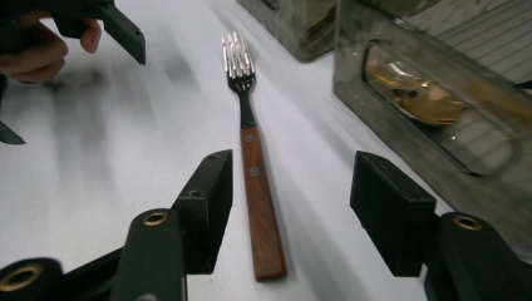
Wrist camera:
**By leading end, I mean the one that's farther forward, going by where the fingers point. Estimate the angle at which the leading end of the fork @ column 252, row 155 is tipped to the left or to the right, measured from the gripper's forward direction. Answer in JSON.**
{"direction": "left", "degrees": 11}

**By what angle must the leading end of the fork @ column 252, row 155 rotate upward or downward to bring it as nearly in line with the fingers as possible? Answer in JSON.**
{"turn": "down", "degrees": 32}

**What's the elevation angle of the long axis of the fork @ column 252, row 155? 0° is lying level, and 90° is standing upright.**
3°.

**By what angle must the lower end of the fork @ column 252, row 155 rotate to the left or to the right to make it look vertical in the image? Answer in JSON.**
{"turn": "left", "degrees": 9}

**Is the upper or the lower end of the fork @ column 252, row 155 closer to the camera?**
The lower end.

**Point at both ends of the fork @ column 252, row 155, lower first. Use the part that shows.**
column 272, row 279 and column 232, row 33

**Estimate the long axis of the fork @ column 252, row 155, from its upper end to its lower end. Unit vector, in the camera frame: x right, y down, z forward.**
x=0.16, y=0.76, z=-0.63

